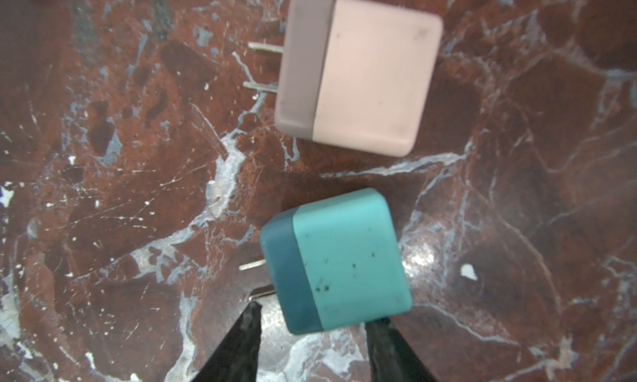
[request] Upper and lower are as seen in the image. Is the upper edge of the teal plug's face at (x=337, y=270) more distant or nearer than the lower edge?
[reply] Nearer
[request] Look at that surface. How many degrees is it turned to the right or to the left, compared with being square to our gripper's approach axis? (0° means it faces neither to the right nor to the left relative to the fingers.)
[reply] To the left by 8°
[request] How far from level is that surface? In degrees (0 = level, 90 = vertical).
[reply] 1°
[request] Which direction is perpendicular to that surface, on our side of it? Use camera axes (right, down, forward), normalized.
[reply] x=-0.09, y=0.14, z=-0.99
